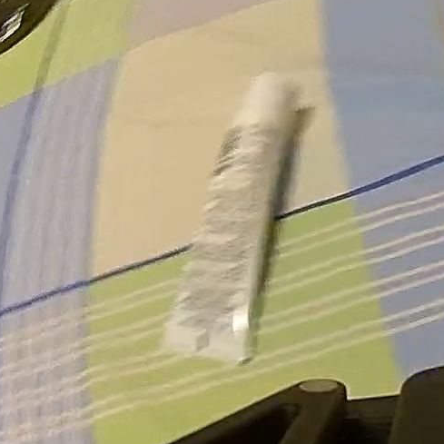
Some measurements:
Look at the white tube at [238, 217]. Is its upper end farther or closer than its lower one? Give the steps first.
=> Ends: upper [282, 75]; lower [205, 361]
Axis, lower to upper (right, down, forward): [0.26, -0.88, 0.40]
Result: Farther.
